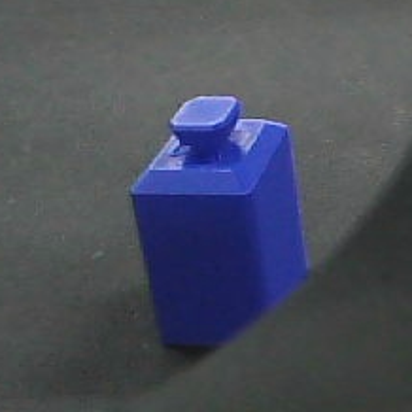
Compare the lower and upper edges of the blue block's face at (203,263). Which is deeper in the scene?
Lower

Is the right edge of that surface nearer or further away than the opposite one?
Nearer

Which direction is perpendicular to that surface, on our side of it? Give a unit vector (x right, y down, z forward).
[-0.33, 0.56, -0.76]

